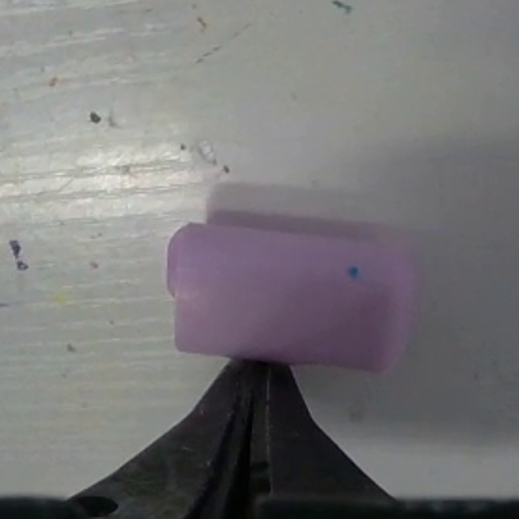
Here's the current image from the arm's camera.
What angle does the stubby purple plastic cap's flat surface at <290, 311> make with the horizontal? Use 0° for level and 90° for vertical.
1°

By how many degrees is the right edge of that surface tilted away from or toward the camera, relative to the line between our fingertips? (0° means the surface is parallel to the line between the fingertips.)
4° toward the camera

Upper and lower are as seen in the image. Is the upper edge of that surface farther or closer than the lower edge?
closer

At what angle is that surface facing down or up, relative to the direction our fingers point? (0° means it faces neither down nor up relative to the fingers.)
25° up

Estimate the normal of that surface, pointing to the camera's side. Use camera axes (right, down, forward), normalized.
x=-0.12, y=0.40, z=-0.91

